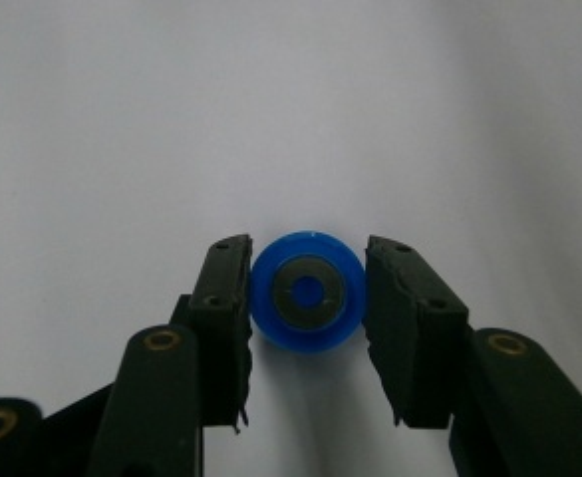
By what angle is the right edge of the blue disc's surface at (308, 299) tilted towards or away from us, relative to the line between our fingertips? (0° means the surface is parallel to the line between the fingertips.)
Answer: Away by 2°
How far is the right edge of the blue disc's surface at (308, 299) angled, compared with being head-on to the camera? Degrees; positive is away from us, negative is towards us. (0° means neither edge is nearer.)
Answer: 8
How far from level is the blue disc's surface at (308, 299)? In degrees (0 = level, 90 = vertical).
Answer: 13°
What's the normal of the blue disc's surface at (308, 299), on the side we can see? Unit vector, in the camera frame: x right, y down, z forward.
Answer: [0.09, -0.11, -0.99]
